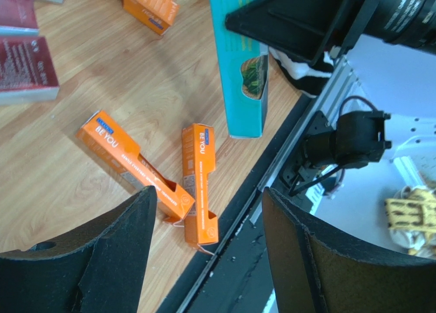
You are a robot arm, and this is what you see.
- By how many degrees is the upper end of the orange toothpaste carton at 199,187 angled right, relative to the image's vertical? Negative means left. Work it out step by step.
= Ends: upper 198,123; lower 201,253
Result: -1
